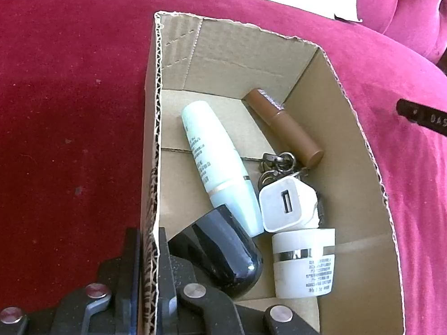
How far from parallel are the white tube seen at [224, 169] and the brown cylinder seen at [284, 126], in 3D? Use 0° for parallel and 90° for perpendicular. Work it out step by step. Ends: lower [257, 235]; upper [188, 104]
Axis, upper to lower (right, down, forward): (0.46, 0.85, -0.26)
Other ends: upper [250, 90]; lower [317, 164]
Other axis, lower to upper: (-0.48, -0.72, 0.49)
Result: 15°
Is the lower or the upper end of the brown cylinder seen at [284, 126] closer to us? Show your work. Ends: lower [317, 164]; upper [250, 90]
Axis, upper to lower (right, down, forward): (0.48, 0.72, -0.49)
Result: lower
